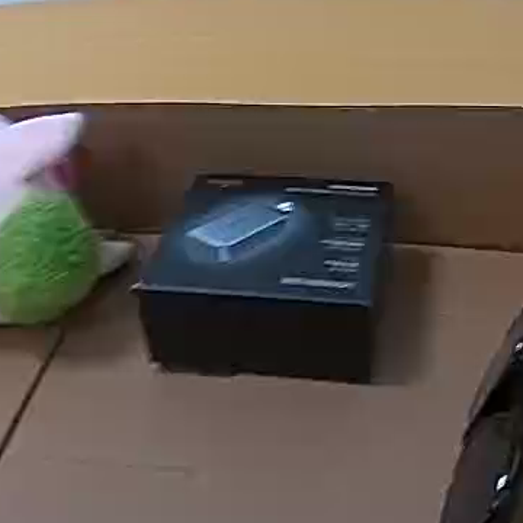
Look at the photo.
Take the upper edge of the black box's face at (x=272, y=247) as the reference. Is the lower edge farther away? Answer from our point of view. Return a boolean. false
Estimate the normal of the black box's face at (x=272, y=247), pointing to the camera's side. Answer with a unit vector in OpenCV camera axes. x=-0.08, y=-0.81, z=-0.58
